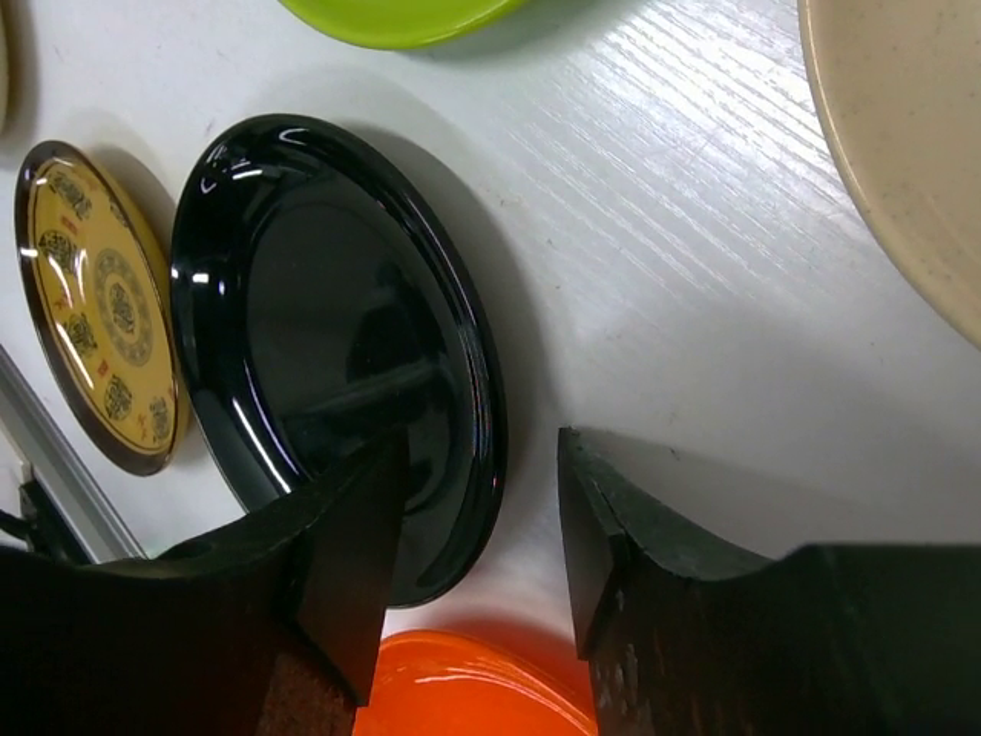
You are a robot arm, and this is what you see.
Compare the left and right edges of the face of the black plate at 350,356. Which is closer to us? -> right
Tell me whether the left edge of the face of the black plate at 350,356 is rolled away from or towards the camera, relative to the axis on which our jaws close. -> away
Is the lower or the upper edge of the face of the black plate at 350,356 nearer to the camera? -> upper
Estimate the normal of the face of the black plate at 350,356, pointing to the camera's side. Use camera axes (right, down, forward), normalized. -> [-0.62, 0.24, -0.75]
